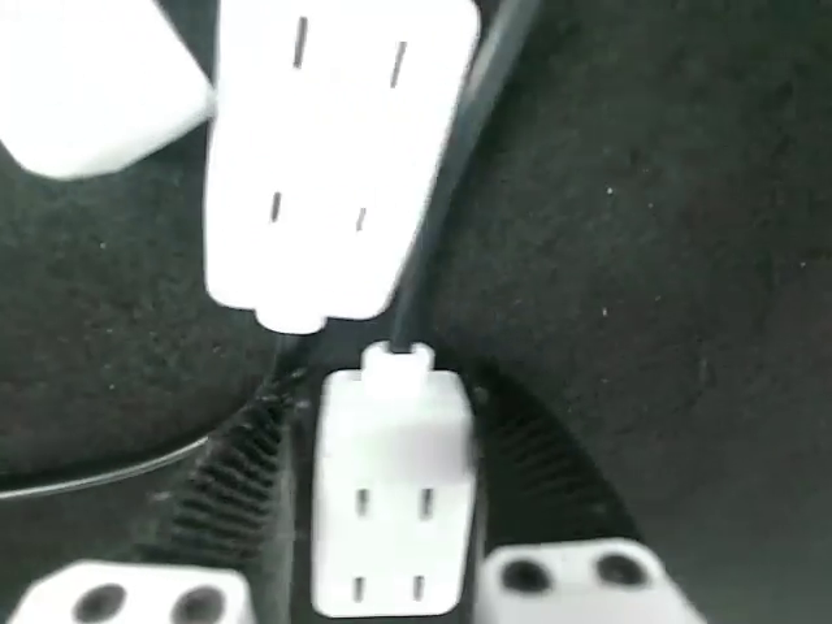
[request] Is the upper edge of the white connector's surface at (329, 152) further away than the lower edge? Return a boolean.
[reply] False
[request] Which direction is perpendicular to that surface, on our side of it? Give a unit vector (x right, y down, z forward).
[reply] x=0.14, y=0.54, z=-0.83
